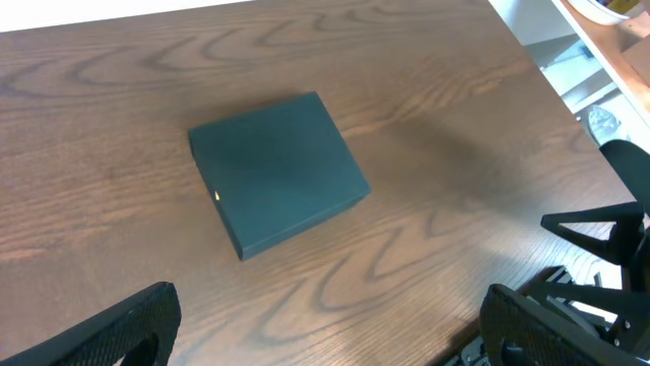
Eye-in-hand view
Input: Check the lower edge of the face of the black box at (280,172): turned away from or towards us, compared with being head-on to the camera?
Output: towards
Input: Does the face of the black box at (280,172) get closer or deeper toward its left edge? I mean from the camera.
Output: closer
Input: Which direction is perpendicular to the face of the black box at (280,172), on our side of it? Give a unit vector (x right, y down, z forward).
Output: x=0.29, y=-0.35, z=-0.89
